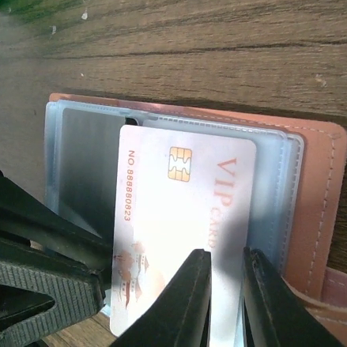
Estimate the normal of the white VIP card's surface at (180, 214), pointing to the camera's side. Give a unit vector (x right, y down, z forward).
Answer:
x=-0.58, y=0.10, z=-0.81
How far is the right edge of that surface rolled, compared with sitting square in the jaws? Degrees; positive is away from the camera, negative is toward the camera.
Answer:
-26
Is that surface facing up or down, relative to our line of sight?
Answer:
down
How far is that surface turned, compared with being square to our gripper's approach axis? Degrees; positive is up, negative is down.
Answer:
21
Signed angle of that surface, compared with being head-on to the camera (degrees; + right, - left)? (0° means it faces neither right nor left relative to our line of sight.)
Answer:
-35
